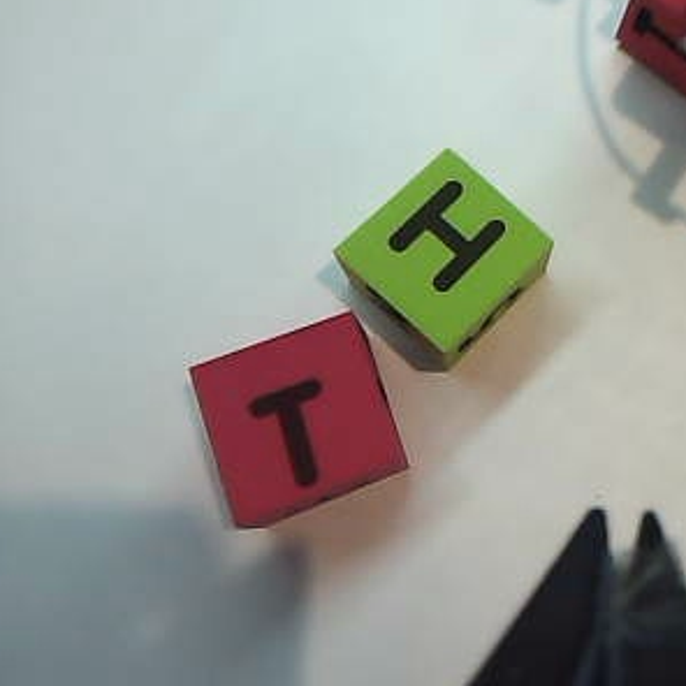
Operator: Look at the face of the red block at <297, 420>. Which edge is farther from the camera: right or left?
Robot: the left edge
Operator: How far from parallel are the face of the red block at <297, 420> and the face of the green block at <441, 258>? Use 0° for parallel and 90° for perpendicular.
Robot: 1 degree
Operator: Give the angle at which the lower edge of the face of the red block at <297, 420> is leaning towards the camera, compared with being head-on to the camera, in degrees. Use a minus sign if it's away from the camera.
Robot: 6
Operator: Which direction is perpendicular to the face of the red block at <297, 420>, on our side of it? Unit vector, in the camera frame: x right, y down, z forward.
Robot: x=-0.13, y=-0.16, z=-0.98
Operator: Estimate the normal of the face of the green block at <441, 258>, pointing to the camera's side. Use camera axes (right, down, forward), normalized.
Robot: x=-0.10, y=-0.15, z=-0.98
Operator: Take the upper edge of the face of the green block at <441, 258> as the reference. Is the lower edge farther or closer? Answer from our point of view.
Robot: closer
